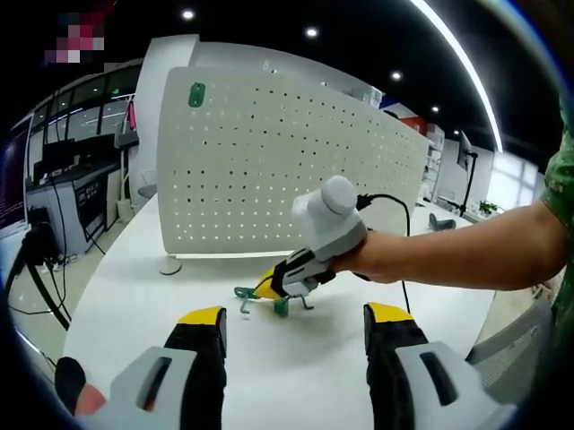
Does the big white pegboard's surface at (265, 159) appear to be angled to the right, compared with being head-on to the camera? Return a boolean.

True

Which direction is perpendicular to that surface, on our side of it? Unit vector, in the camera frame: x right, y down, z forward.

[0.33, 0.38, -0.86]

